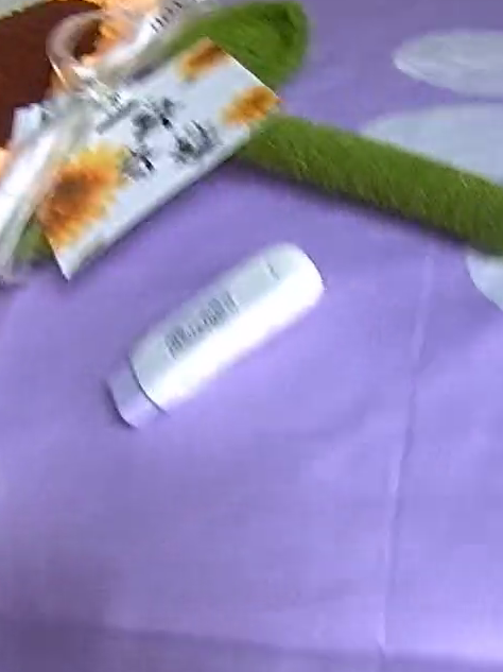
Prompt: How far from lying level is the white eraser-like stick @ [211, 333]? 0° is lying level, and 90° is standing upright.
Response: 5°

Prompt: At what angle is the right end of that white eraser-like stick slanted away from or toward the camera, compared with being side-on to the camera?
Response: toward the camera by 6°

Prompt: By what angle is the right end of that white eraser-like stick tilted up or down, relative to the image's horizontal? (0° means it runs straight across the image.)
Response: up by 39°

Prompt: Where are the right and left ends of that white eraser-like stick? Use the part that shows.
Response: [311, 258] and [117, 413]

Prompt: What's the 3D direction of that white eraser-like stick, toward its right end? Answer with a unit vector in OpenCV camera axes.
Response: x=0.79, y=-0.61, z=-0.06

